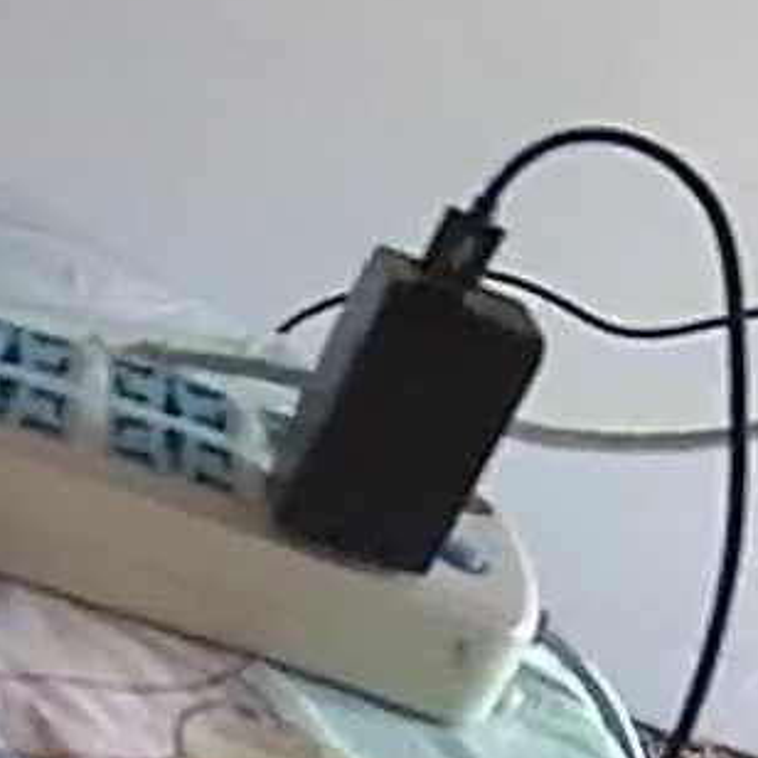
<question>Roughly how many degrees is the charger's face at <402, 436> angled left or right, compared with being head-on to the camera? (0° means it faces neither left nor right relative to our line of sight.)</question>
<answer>Right by 4°.</answer>
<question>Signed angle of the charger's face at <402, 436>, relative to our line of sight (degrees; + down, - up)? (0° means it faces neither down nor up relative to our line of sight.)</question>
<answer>19</answer>
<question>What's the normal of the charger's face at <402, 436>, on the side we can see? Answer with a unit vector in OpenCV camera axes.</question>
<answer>x=0.06, y=0.30, z=-0.95</answer>
